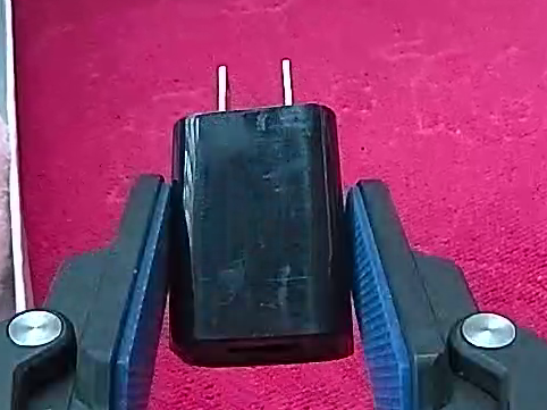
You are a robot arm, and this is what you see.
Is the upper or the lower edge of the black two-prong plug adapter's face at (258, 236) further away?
The upper edge.

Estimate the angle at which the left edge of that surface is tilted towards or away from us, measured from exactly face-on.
8° away from us.

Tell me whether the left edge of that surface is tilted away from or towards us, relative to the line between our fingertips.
Away from us.

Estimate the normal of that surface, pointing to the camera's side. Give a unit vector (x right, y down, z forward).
[-0.12, -0.35, -0.93]

